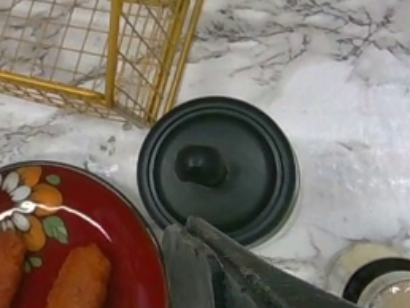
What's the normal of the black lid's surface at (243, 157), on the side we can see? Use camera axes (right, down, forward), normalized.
(-0.13, -0.17, -0.98)
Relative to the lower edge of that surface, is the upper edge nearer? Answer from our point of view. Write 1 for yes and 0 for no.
0
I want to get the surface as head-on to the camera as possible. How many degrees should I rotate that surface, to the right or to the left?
Turn it right by 4 degrees.
